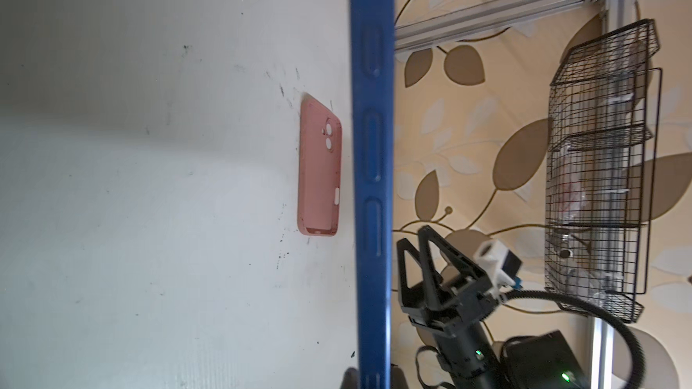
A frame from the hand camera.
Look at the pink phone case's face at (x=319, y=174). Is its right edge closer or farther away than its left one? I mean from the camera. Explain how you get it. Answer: Normal (right, down, forward): x=0.88, y=-0.04, z=-0.48
Result: farther away
